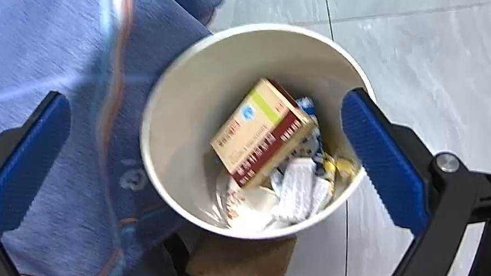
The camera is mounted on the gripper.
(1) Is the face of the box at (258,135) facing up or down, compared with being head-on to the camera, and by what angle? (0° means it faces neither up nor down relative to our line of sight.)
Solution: up by 3 deg
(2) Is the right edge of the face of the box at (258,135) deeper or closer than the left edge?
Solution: closer
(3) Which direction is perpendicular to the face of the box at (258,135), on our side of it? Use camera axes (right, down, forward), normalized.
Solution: [-0.59, -0.05, -0.81]
